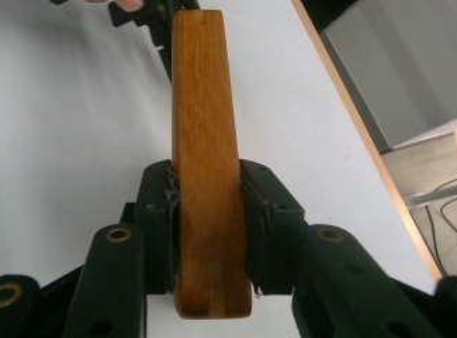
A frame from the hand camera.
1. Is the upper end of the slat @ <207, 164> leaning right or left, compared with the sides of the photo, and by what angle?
left by 4°
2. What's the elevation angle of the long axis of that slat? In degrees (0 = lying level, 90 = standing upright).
6°
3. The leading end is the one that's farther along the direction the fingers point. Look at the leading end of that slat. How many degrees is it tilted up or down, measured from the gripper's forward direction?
up by 56°
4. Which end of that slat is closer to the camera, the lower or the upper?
lower
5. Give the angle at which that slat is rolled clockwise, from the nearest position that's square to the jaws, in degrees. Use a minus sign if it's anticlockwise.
-3
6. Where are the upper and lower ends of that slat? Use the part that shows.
<196, 8> and <217, 318>
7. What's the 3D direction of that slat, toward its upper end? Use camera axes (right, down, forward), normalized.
x=-0.08, y=-0.96, z=0.26
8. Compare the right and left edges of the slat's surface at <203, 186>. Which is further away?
right
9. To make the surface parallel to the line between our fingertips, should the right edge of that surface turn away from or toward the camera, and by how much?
turn it toward the camera by 4°
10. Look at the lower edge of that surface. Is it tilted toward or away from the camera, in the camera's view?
toward
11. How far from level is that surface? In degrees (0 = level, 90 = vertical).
22°
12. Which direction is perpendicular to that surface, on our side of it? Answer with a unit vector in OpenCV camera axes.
x=0.22, y=-0.27, z=-0.94
